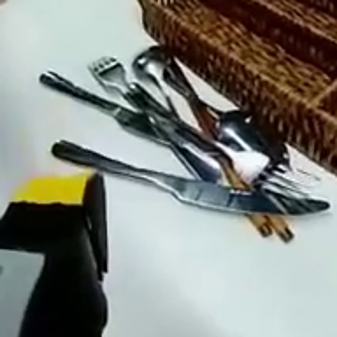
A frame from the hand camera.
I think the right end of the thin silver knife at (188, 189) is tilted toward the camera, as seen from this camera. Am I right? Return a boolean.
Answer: True
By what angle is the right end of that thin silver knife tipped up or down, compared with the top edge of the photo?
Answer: 14° down.
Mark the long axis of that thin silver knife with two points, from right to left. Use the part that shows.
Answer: (328, 214) and (53, 145)
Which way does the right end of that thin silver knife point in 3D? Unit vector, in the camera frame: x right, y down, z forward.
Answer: [0.91, 0.22, -0.36]
